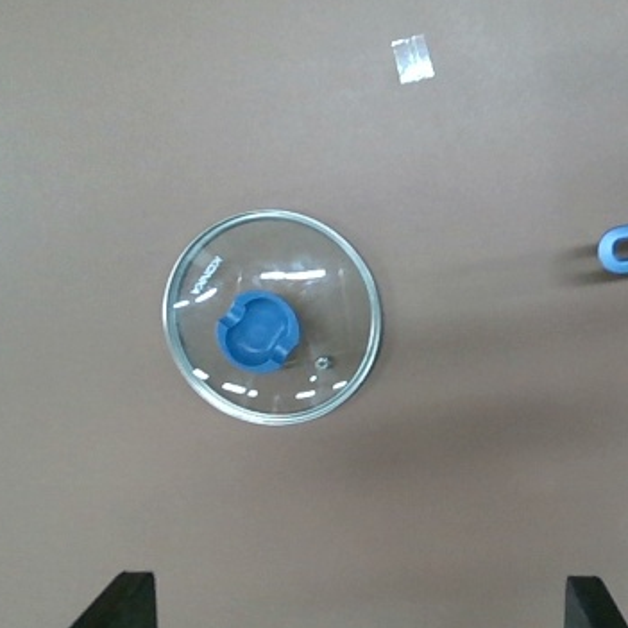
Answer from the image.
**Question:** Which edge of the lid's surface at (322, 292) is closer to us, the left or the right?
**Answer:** the right edge

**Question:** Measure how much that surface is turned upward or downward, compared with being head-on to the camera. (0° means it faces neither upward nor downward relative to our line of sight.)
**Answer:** downward by 9 degrees

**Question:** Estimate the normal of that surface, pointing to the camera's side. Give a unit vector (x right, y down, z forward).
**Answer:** [-0.18, 0.18, -0.97]

